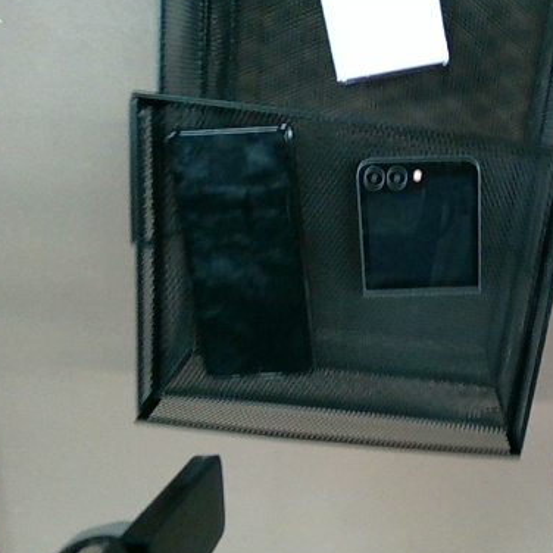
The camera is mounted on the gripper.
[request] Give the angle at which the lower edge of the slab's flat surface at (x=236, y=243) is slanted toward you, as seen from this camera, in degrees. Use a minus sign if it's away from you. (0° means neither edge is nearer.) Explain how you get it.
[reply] Normal (right, down, forward): [-0.23, 0.32, -0.92]
Result: -16
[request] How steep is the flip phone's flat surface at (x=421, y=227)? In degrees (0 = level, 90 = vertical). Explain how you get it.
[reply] Normal (right, down, forward): [-0.24, 0.30, -0.93]
Up: [-0.21, 0.29, -0.94]
Result: 2 degrees
